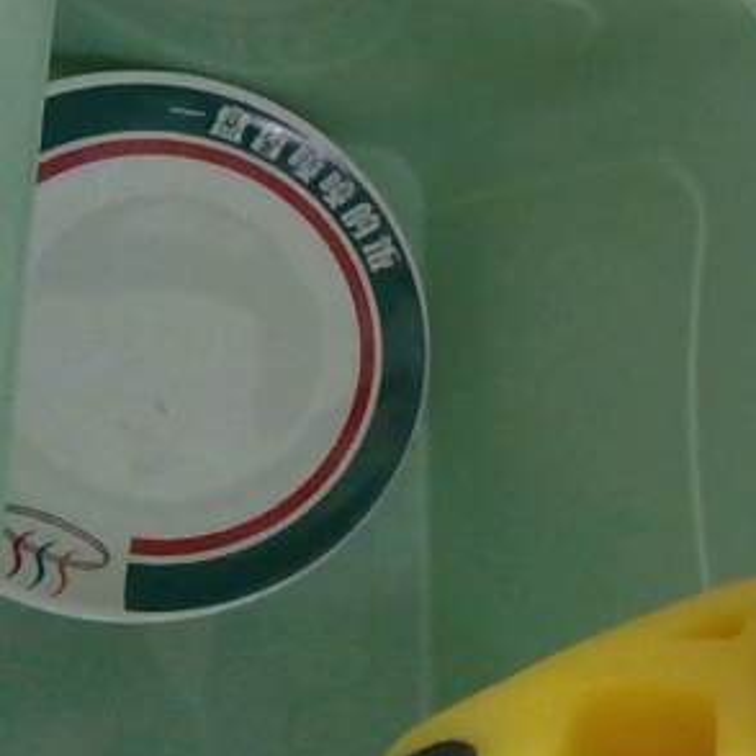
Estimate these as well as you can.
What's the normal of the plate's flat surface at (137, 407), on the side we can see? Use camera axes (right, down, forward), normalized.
x=0.62, y=-0.12, z=-0.78
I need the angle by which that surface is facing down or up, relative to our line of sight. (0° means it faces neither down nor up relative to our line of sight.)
6° up
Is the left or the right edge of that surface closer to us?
The left edge
